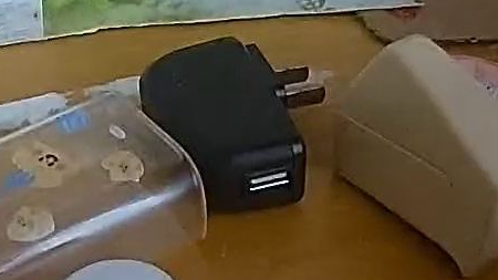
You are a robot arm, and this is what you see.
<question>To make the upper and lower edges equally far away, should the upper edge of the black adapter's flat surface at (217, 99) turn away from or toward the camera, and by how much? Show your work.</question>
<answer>Normal (right, down, forward): [-0.03, -0.75, -0.67]
Result: turn it 52 degrees toward the camera</answer>
